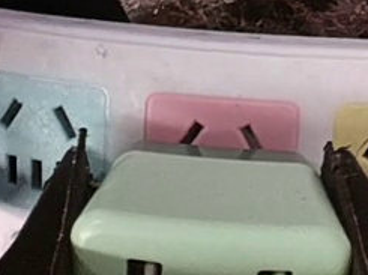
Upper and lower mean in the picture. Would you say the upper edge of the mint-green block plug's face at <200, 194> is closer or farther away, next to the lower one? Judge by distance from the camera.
farther away

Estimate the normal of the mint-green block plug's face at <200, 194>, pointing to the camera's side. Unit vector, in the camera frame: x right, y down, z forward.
[0.06, -0.93, -0.37]

